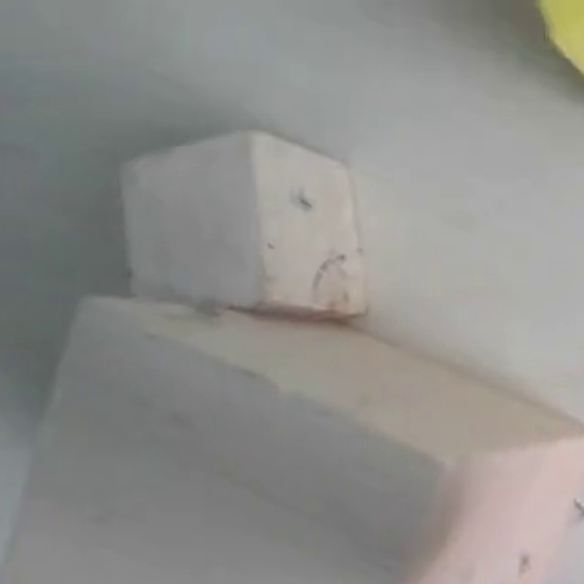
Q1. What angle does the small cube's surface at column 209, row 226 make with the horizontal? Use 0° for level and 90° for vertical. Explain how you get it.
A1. Normal (right, down, forward): (-0.67, -0.04, -0.74)
Up: (-0.63, -0.03, -0.77)
Result: 3°

